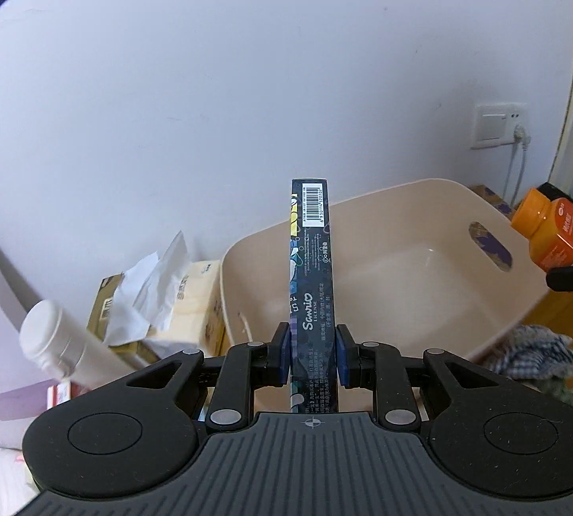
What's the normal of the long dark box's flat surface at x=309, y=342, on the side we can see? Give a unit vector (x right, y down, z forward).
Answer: x=-0.02, y=-0.40, z=-0.92
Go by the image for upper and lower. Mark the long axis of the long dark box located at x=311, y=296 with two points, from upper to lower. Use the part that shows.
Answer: x=308, y=178 and x=314, y=414
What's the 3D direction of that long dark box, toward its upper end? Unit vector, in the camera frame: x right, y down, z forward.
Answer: x=0.01, y=-0.93, z=0.38
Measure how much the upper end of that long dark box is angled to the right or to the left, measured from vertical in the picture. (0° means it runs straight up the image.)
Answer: left by 1°
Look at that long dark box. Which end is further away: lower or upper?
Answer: upper
